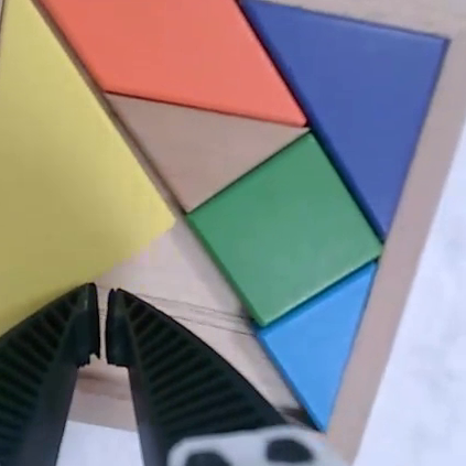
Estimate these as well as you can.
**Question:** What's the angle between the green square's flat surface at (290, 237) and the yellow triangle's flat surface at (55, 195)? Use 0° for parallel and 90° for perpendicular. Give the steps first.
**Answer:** Normal (right, down, forward): [0.20, 0.19, -0.96]
Other normal: [0.19, 0.23, -0.95]
Result: 2°

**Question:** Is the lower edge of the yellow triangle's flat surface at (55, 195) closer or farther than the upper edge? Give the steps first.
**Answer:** Normal (right, down, forward): [0.19, 0.23, -0.95]
Result: Farther

